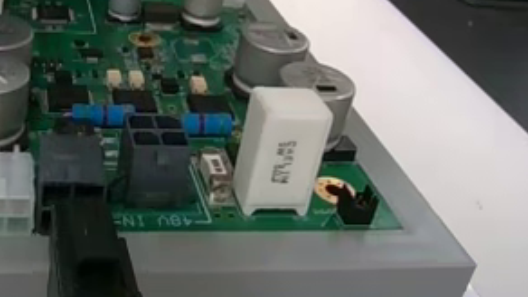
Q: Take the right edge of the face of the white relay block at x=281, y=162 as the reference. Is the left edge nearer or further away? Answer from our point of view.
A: Nearer.
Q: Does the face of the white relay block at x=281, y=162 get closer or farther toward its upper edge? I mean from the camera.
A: Closer.
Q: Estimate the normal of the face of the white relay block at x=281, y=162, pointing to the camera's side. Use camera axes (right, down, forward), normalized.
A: x=0.26, y=0.55, z=-0.80
